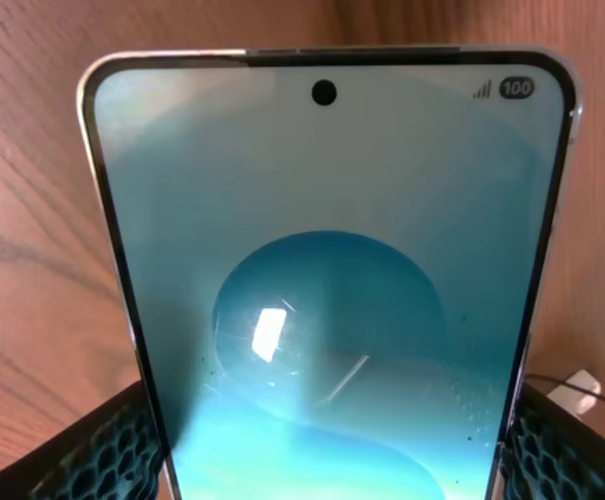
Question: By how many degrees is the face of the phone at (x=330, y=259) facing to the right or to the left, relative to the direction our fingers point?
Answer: 3° left

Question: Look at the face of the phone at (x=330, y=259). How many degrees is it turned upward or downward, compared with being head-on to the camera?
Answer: 24° down

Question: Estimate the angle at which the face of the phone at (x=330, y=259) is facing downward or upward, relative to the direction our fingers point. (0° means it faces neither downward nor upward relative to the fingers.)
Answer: 3° up

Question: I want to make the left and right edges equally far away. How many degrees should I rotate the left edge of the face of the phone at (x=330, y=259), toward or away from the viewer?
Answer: turn it 3° toward the viewer

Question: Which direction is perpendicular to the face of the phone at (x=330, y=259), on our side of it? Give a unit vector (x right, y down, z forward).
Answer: (-0.10, 0.39, -0.92)

